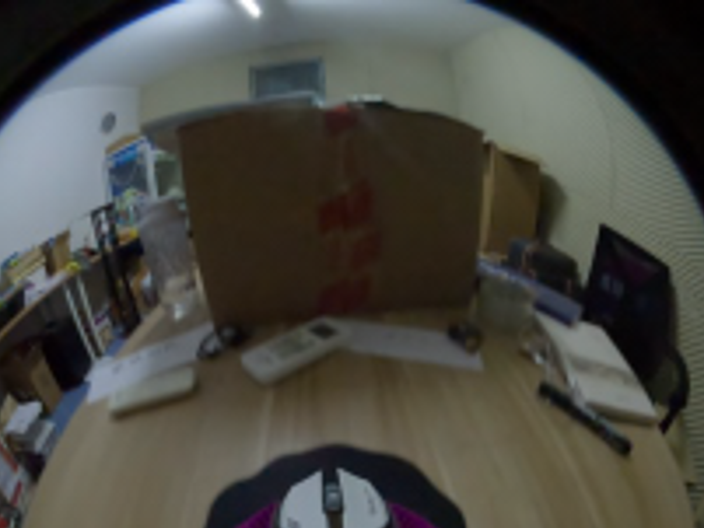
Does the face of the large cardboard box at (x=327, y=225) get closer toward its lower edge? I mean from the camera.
No.
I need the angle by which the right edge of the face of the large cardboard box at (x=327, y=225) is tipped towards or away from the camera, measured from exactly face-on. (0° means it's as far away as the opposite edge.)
9 degrees away.
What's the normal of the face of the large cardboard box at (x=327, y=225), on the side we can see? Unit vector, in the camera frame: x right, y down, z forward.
[0.22, 0.29, -0.93]
